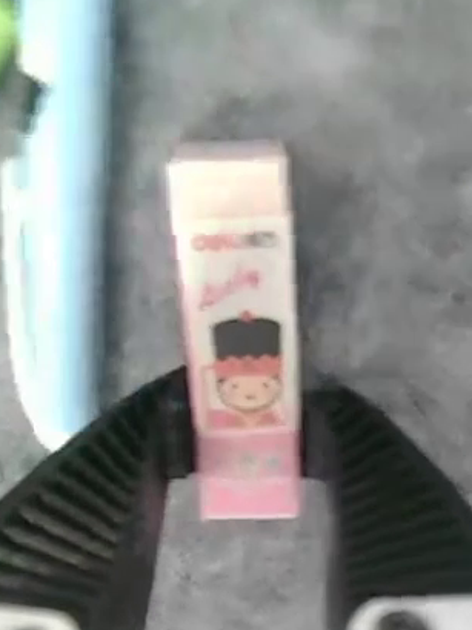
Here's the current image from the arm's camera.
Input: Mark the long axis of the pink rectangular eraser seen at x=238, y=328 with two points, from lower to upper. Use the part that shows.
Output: x=252, y=520 and x=225, y=142
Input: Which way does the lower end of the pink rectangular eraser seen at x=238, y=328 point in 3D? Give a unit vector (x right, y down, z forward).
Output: (0.06, 0.86, 0.51)
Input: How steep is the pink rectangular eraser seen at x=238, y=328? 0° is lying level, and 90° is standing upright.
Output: 5°
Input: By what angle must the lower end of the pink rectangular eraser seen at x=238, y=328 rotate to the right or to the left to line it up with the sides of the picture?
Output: turn it left by 4°
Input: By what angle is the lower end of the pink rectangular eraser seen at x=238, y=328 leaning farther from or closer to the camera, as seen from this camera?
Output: farther by 35°
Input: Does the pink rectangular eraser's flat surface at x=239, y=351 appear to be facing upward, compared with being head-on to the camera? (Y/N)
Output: N
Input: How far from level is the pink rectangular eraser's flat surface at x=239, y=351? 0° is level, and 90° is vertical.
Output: 5°
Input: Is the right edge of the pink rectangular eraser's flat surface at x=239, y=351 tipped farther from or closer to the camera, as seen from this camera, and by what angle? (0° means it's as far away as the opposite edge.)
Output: closer by 7°
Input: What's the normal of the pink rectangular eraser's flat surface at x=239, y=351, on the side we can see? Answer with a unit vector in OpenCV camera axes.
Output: (-0.10, 0.52, -0.85)
